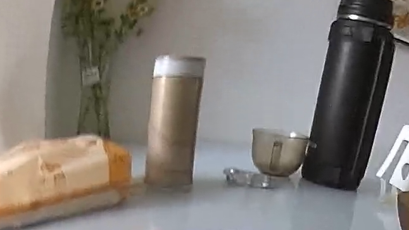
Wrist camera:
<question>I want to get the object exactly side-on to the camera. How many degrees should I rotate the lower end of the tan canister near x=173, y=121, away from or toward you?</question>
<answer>Turn it toward me by 4 degrees.</answer>
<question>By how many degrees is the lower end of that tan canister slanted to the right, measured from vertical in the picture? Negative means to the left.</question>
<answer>-4</answer>
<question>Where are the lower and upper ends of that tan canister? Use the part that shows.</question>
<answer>x=169, y=188 and x=179, y=55</answer>
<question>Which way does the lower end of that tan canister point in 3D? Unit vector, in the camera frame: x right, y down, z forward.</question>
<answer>x=-0.06, y=1.00, z=0.06</answer>
